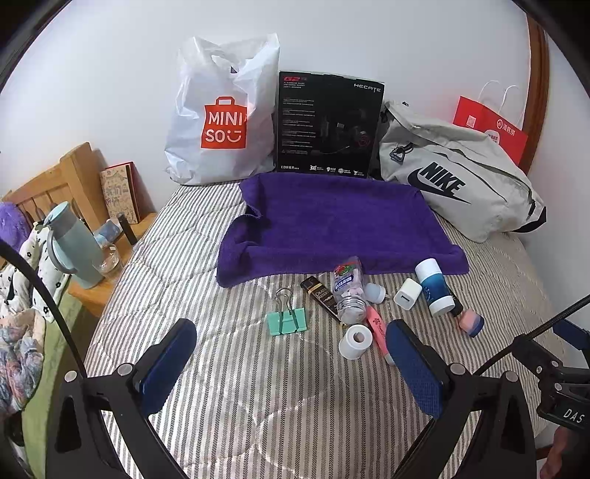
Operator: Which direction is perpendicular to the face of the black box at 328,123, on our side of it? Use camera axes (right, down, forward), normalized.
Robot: [-0.05, 0.67, -0.74]
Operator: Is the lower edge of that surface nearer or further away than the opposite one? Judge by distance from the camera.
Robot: further away
